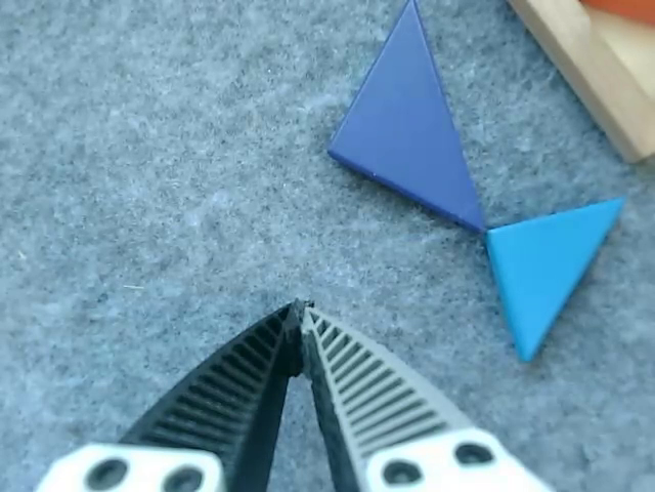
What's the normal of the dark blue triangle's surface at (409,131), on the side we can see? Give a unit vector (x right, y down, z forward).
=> (-0.16, -0.06, -0.99)
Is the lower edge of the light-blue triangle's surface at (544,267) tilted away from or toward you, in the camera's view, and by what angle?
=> 2 deg toward me.
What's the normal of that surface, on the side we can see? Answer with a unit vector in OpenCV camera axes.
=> (-0.16, -0.08, -0.98)
